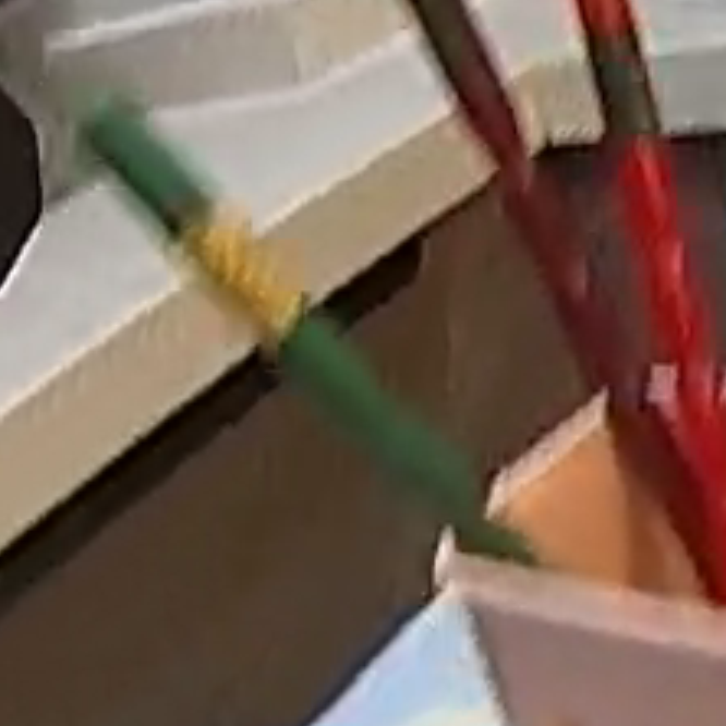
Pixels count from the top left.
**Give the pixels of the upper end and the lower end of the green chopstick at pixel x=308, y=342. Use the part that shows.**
x=94, y=111 and x=527, y=573

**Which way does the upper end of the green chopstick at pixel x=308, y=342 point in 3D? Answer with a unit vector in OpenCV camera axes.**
[-0.67, -0.71, -0.24]

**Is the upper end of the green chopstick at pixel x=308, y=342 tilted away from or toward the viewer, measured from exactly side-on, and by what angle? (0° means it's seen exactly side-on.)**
13 deg toward the viewer

